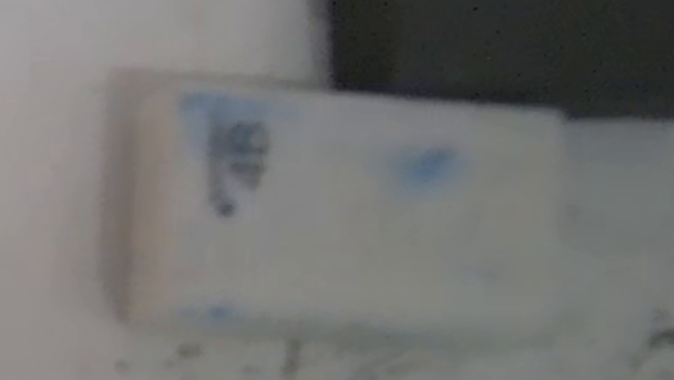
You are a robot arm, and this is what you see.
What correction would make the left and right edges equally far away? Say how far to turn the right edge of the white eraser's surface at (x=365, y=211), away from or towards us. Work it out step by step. Normal (right, down, forward): (0.61, -0.22, -0.76)
Result: turn it towards us by 40 degrees
